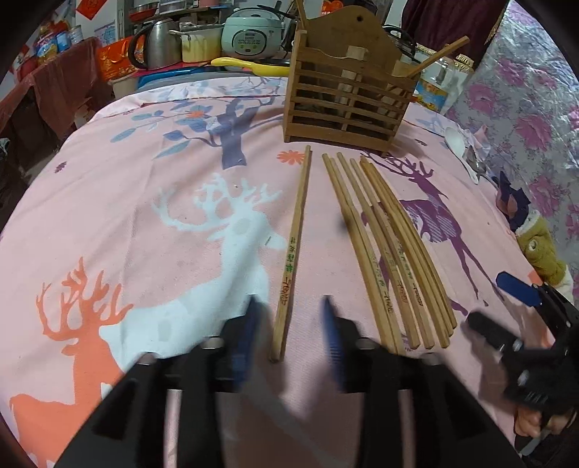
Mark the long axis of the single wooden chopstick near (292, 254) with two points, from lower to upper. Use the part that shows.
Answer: (276, 362) and (308, 145)
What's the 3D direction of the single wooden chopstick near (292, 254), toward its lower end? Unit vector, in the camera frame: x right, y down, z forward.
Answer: (-0.13, 0.77, -0.62)
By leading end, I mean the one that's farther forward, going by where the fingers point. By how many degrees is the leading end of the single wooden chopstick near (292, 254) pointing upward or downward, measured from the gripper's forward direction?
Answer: 39° up
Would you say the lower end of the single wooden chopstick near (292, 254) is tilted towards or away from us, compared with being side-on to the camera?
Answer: towards
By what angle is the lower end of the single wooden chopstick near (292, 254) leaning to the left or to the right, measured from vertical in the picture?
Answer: 9° left
